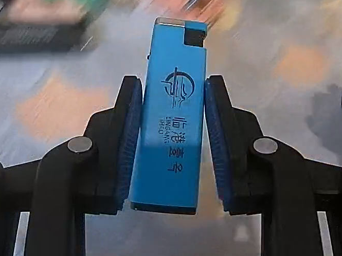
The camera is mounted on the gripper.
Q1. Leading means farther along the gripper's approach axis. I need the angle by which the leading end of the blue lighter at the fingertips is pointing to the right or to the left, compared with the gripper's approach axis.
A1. Right by 5 degrees.

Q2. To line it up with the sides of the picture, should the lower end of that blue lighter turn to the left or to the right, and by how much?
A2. Turn it right by 4 degrees.

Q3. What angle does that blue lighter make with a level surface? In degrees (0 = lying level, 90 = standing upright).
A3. 7 degrees.

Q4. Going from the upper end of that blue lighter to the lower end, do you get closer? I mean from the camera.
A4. Yes.

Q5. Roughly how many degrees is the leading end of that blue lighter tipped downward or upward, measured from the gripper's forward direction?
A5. Up by 36 degrees.

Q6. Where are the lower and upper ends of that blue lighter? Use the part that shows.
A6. x=163, y=212 and x=178, y=18

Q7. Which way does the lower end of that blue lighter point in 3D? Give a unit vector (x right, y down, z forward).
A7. [-0.07, 0.96, -0.28]

